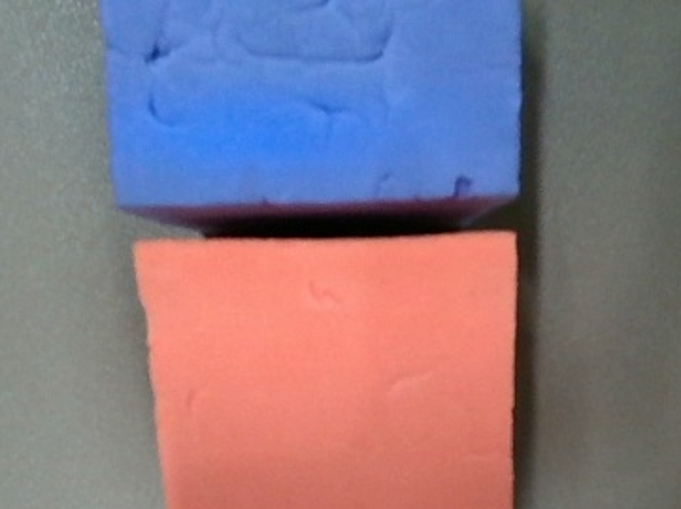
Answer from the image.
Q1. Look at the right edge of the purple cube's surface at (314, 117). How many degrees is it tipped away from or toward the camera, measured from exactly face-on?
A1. toward by 3°

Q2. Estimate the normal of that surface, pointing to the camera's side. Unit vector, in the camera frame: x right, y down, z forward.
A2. (-0.02, -0.03, -1.00)

